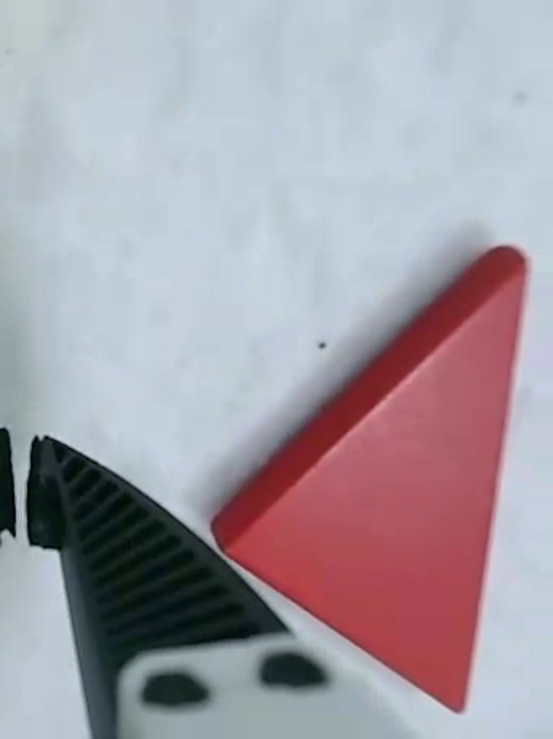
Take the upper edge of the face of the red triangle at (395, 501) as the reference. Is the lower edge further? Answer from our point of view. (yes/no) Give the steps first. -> Normal (right, down, forward): x=0.27, y=0.39, z=-0.88
Result: yes
